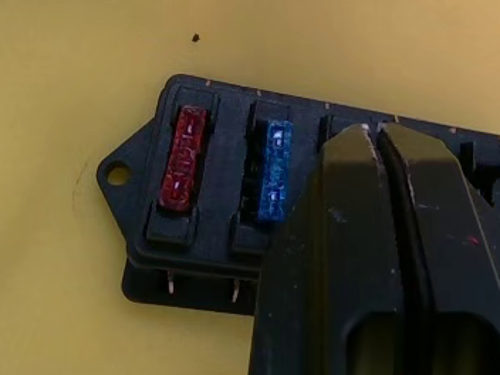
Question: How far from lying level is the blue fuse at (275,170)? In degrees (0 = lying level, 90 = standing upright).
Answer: 7 degrees

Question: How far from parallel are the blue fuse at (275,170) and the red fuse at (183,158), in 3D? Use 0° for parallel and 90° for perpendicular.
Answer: 5 degrees

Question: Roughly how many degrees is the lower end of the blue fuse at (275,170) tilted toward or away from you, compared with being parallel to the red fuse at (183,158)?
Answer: Toward by 4 degrees

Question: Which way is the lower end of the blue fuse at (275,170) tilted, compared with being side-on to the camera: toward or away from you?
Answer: Toward

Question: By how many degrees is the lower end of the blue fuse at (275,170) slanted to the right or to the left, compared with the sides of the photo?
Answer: Left by 6 degrees

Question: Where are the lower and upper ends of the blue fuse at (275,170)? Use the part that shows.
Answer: (269,222) and (280,120)

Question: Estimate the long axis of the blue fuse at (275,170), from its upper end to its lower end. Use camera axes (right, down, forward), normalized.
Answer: [-0.12, 0.96, -0.24]

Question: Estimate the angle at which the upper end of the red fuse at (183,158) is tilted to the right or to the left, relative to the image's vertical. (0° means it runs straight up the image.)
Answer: Right by 12 degrees

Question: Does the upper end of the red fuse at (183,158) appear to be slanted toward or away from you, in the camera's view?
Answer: Away

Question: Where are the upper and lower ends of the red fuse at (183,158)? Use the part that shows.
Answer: (194,107) and (172,211)

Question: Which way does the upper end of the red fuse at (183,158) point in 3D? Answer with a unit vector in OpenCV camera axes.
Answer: [0.15, -0.97, 0.17]

